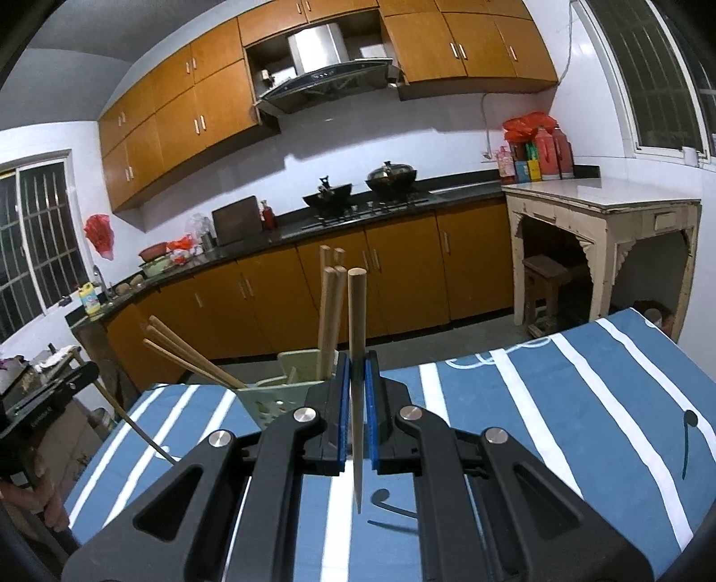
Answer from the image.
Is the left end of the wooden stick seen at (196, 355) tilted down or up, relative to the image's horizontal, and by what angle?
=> Up by 38°.
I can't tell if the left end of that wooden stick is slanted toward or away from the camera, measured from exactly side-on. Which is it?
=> Toward the camera.
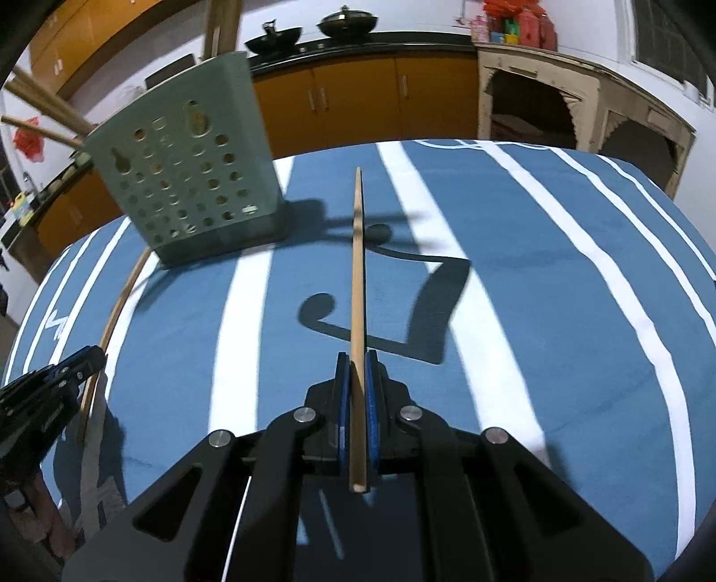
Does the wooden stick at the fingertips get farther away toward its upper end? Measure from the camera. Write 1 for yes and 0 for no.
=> 1
